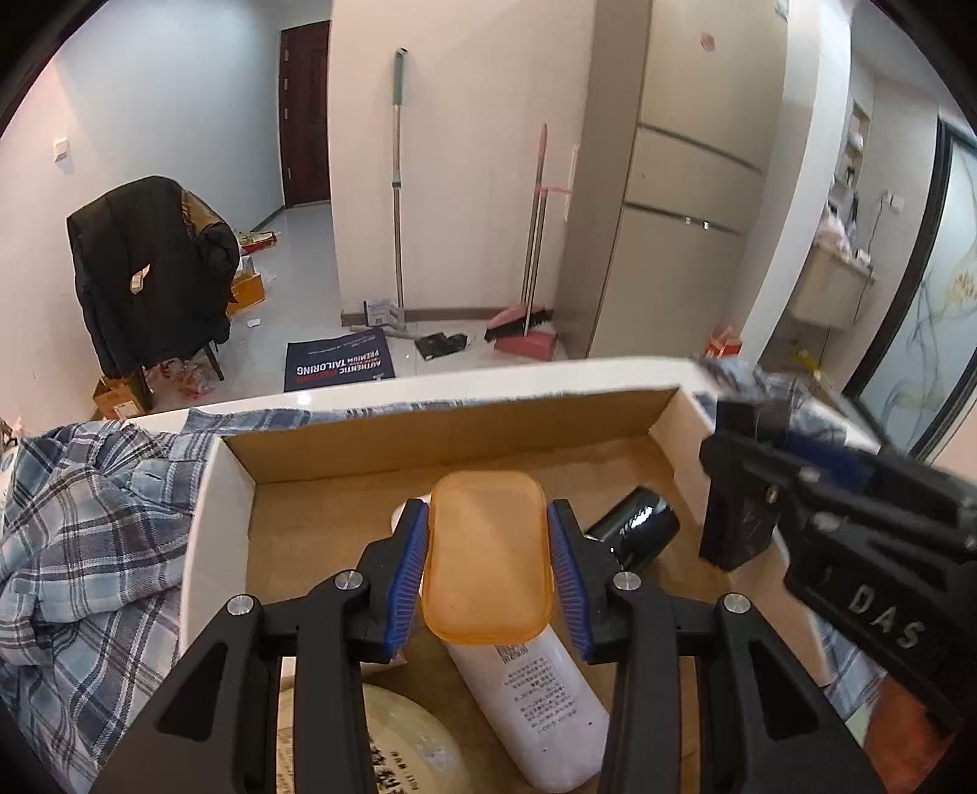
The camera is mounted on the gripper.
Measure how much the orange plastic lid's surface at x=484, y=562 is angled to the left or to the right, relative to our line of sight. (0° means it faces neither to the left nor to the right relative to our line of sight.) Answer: right by 1 deg
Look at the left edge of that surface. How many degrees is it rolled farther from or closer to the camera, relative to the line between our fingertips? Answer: closer by 1 deg
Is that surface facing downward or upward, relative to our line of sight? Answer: up
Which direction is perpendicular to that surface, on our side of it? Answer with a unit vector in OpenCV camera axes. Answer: x=0.02, y=-0.60, z=-0.80
